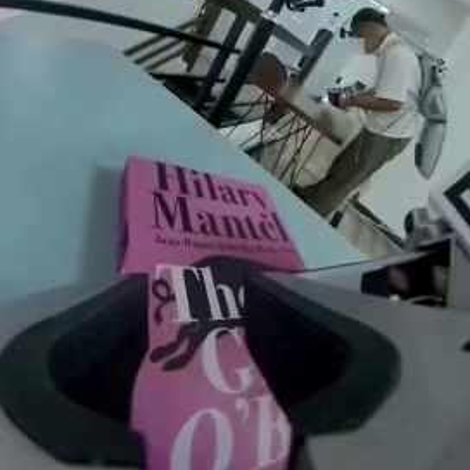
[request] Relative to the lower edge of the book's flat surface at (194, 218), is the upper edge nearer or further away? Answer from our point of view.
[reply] further away
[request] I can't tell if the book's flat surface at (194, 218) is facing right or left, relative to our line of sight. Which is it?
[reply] right
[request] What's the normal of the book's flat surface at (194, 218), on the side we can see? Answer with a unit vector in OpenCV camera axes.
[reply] [0.48, -0.59, -0.65]
